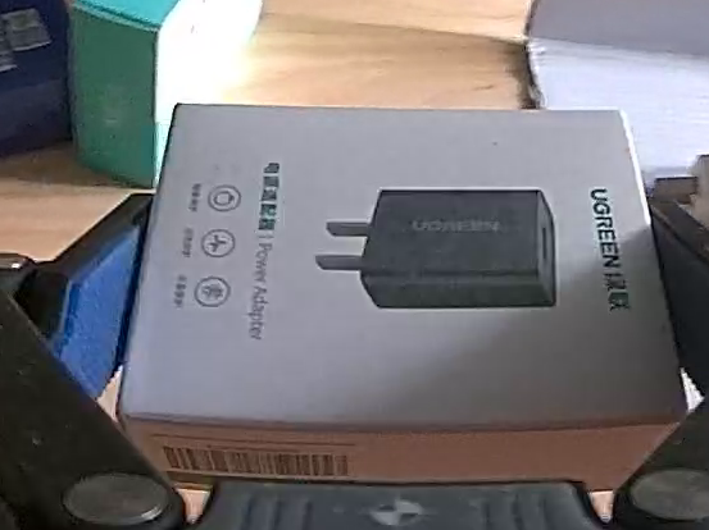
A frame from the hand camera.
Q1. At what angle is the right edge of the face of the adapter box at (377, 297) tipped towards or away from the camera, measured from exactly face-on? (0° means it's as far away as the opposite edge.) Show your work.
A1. Normal (right, down, forward): [-0.01, -0.55, -0.83]
Result: away by 1°

